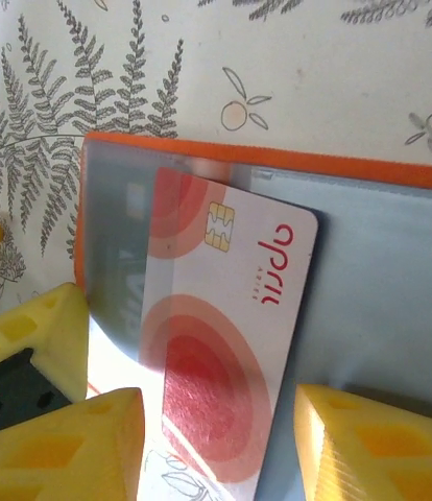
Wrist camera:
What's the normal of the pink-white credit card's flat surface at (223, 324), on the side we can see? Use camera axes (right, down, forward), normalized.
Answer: [-0.62, 0.14, -0.77]
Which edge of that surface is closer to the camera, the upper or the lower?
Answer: The upper edge.
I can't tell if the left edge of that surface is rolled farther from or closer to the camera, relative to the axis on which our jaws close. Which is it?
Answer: Farther from the camera.
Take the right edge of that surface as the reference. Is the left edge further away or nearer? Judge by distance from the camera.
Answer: Further away.
